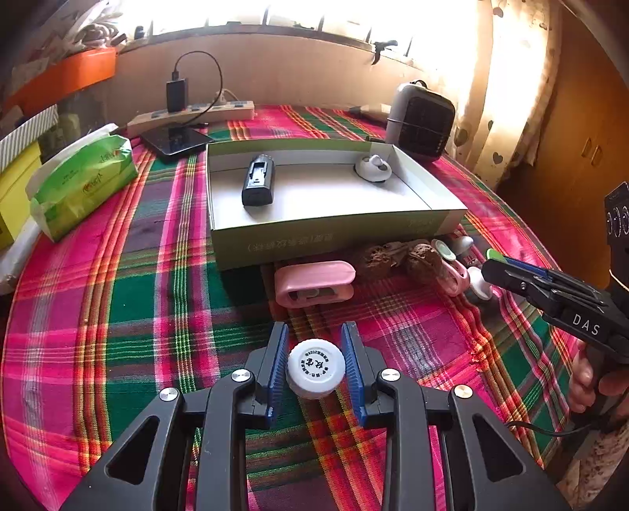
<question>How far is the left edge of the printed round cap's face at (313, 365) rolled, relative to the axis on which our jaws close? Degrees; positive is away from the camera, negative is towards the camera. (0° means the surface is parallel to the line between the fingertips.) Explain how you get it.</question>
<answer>Normal (right, down, forward): (0.07, -0.65, -0.76)
Line between the fingertips: (1.00, 0.01, 0.01)
Result: -3</answer>
